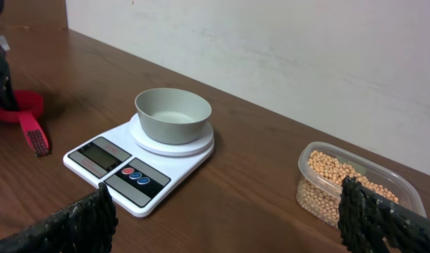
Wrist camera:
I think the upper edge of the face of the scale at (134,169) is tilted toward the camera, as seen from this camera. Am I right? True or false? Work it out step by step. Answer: Normal (right, down, forward): x=0.13, y=-0.80, z=-0.59
Result: false
